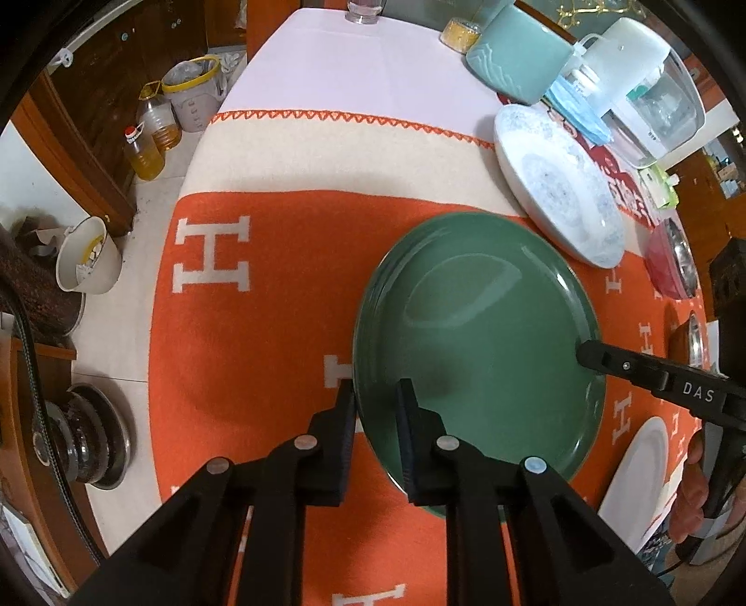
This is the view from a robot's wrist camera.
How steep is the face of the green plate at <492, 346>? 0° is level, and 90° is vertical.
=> 3 degrees
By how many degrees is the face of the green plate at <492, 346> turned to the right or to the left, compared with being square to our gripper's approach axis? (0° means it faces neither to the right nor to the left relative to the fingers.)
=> to the right by 12 degrees
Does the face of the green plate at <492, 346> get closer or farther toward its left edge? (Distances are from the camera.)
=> closer
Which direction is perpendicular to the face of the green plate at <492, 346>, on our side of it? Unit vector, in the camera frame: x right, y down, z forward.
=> (0.20, -0.22, -0.95)
